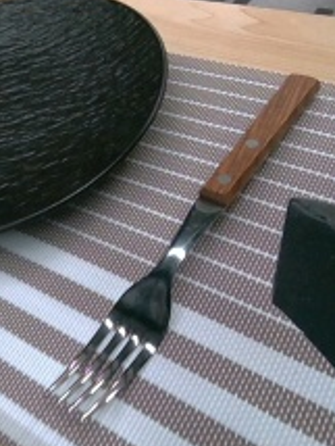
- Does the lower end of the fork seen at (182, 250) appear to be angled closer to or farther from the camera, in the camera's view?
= Closer to the camera.
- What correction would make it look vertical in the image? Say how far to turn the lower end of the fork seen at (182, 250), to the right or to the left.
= Turn it to the right by 34 degrees.
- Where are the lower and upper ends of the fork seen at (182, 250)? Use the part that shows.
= (73, 413) and (300, 72)
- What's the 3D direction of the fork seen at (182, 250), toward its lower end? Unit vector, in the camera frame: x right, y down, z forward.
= [-0.52, 0.78, -0.35]
